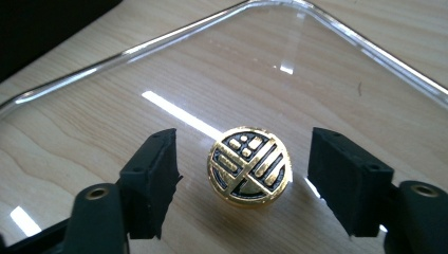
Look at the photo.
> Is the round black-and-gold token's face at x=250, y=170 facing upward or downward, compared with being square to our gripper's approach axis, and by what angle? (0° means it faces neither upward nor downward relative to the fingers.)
upward by 45°
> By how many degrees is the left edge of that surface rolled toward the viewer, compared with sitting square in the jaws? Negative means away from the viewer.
-3
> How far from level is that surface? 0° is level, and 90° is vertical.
3°
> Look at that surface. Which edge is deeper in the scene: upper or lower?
the upper edge
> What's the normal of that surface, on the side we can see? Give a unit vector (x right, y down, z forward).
(-0.04, -0.47, -0.88)
